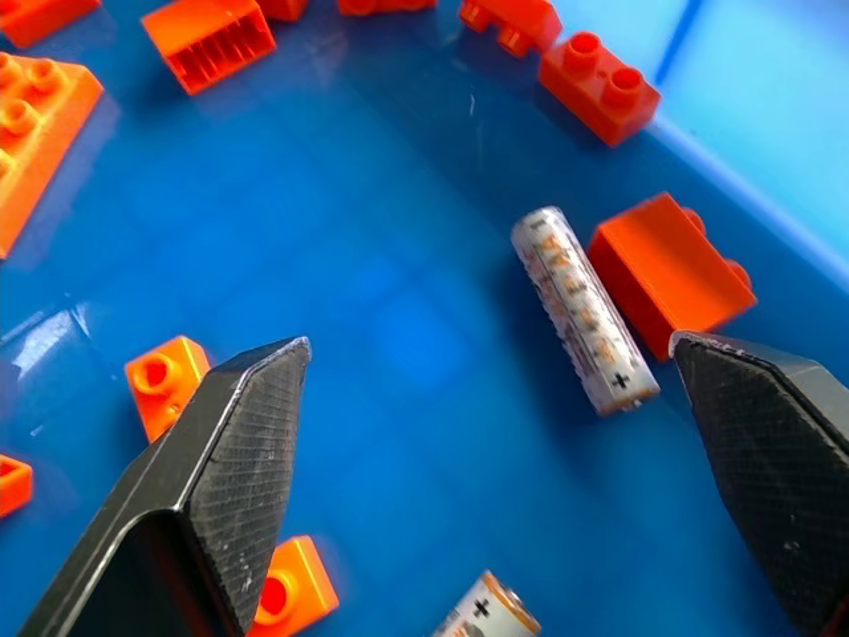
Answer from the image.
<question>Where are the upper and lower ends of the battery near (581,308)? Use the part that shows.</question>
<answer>(533,212) and (631,409)</answer>
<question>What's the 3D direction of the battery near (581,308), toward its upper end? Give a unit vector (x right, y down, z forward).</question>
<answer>(-0.34, -0.89, 0.31)</answer>
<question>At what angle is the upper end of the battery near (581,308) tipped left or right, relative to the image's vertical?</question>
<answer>26° left.</answer>
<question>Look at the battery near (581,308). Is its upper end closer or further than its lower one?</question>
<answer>Further.</answer>
